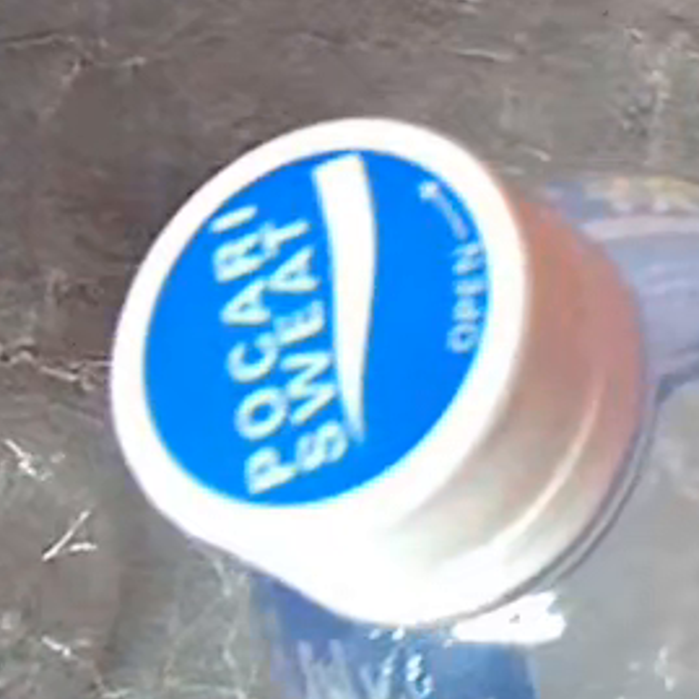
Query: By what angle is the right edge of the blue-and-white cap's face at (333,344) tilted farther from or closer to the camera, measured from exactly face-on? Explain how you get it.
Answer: Normal (right, down, forward): [-0.45, -0.28, -0.85]
Result: Closer by 29°
